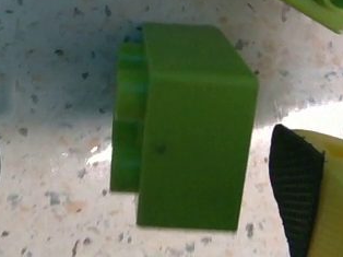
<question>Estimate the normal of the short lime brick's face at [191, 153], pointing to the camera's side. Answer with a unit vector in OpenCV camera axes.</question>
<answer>(0.09, 0.49, -0.87)</answer>
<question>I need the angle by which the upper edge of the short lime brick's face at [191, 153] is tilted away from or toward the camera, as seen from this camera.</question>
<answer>toward the camera by 33°</answer>
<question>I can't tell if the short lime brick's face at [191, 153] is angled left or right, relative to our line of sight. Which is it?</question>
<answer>right</answer>
